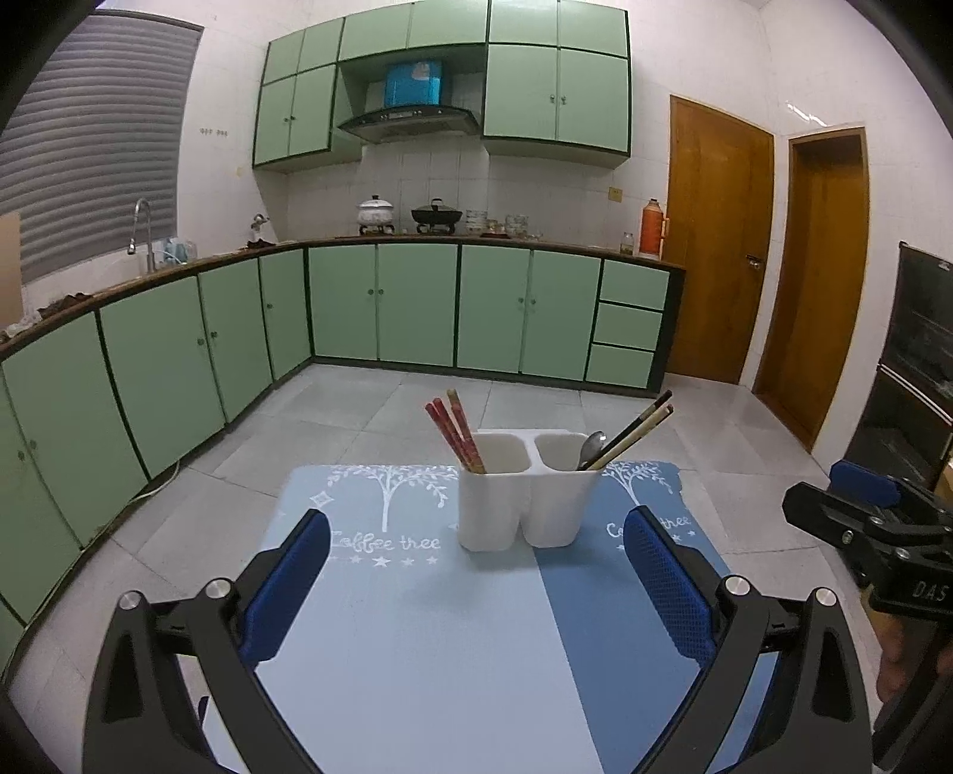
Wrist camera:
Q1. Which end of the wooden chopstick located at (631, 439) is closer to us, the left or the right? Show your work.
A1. Ends: left (589, 471); right (671, 405)
Axis, right to left (right, down, forward): x=-0.43, y=0.62, z=0.65
Result: Right

